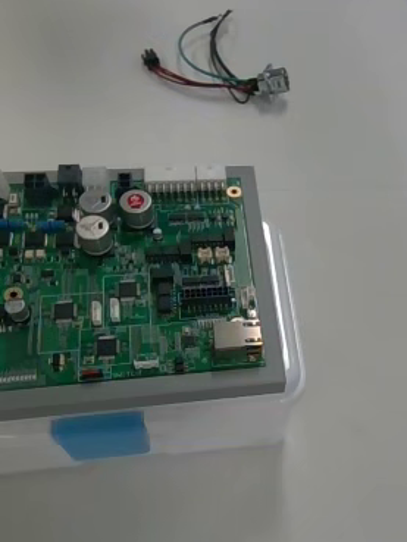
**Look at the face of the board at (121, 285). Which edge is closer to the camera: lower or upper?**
the lower edge

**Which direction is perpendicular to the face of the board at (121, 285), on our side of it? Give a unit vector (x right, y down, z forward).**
x=-0.07, y=-0.58, z=-0.81

